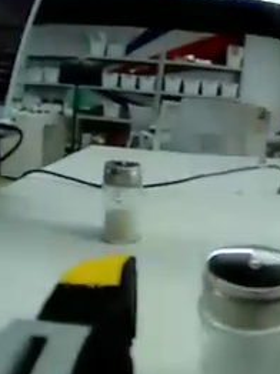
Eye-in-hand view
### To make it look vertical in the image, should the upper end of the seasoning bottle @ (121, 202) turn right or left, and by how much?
turn it left by 2°

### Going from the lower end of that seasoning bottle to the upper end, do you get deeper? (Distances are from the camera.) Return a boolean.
false

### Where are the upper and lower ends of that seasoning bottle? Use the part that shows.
(123, 161) and (120, 243)

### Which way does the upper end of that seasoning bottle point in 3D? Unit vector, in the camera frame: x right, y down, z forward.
[0.07, -0.97, -0.23]

